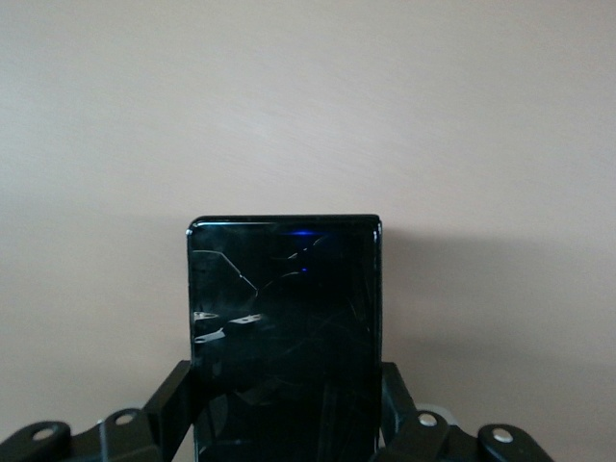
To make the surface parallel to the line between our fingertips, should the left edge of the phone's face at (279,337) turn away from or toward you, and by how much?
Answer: turn it 3 degrees toward me
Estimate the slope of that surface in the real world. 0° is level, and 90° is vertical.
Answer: 5 degrees
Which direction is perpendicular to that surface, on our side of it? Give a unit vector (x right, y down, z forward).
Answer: [-0.07, 0.01, -1.00]
